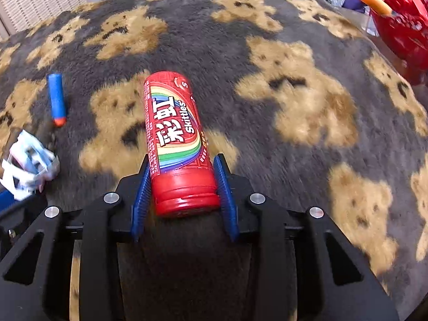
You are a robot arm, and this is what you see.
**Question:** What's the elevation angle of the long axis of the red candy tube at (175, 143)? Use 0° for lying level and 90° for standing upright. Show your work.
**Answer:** Ends: lower (187, 215); upper (164, 71)
Axis, upper to lower (right, down, forward): (0.23, 0.92, -0.32)
Up: (0.02, -0.39, -0.92)
Result: 3°

